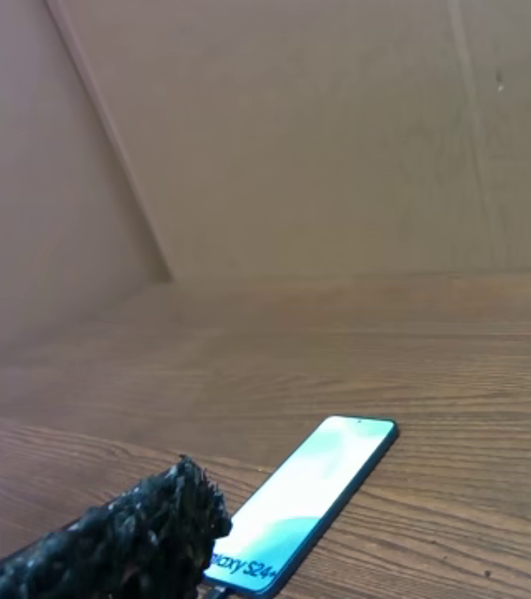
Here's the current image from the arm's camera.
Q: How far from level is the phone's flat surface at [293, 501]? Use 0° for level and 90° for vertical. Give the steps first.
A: Normal (right, down, forward): x=-0.36, y=-0.89, z=-0.29
Up: x=-0.35, y=-0.89, z=-0.30
Result: 1°
